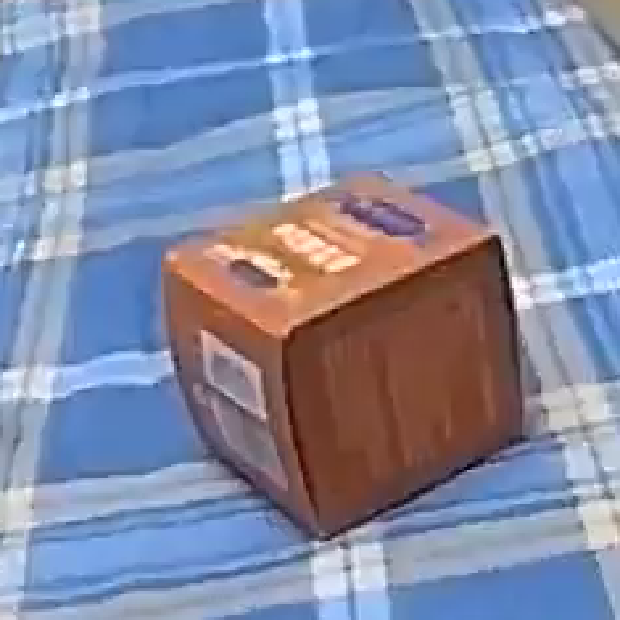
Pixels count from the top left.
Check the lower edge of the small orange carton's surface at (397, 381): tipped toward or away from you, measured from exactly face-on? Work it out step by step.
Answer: Normal (right, down, forward): x=0.49, y=0.31, z=-0.81
Result: away from me
